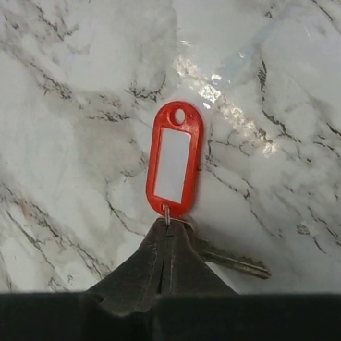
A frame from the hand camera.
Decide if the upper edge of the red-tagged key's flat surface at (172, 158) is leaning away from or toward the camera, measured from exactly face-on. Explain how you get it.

Normal (right, down, forward): x=-0.50, y=0.17, z=-0.85
Result: toward

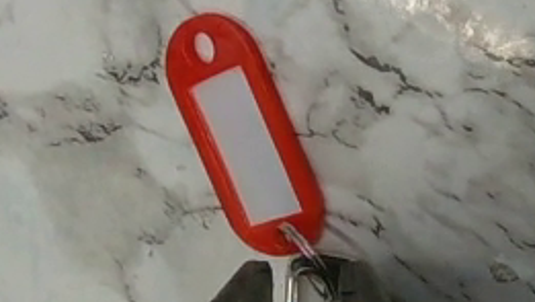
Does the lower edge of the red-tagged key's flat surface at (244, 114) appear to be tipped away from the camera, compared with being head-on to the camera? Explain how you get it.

Normal (right, down, forward): x=-0.56, y=0.35, z=-0.76
Result: yes

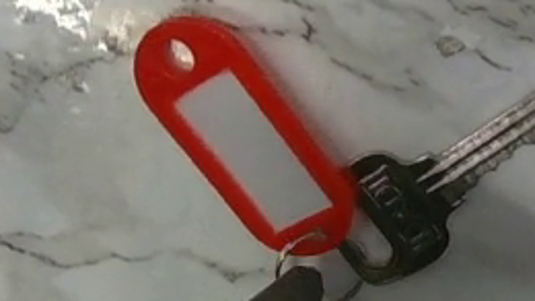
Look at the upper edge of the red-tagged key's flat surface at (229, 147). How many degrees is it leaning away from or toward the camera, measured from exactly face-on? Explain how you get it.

Normal (right, down, forward): x=-0.09, y=0.35, z=-0.93
Result: toward by 20°

